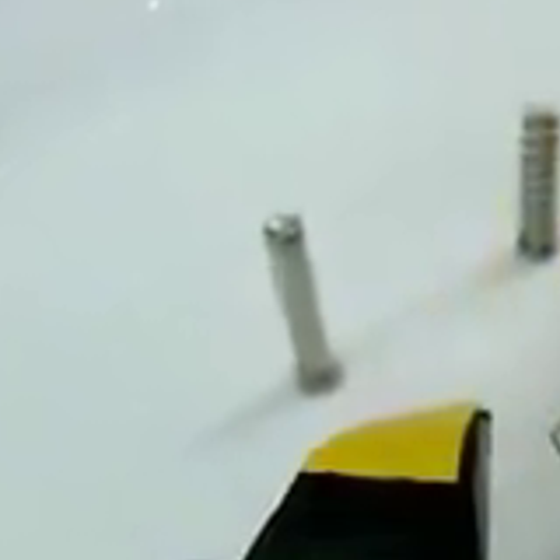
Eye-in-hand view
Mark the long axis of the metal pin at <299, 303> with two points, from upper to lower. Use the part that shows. <278, 215> and <324, 390>
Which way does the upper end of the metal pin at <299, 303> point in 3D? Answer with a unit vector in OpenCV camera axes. [-0.18, -0.76, -0.62]
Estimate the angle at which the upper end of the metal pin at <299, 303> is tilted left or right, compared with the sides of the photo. Left by 15°
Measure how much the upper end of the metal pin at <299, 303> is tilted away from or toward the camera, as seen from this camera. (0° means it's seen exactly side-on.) Toward by 41°
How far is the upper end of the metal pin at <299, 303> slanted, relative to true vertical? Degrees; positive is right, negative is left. 0
